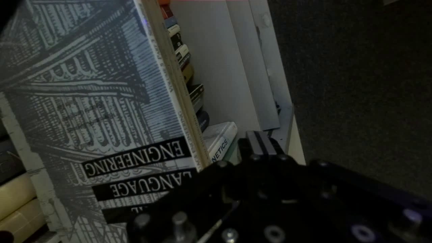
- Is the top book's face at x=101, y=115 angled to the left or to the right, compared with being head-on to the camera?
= Left.
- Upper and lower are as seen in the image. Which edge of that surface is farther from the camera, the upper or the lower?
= Lower.
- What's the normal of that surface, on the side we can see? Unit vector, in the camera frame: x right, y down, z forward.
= x=-0.35, y=0.27, z=-0.90
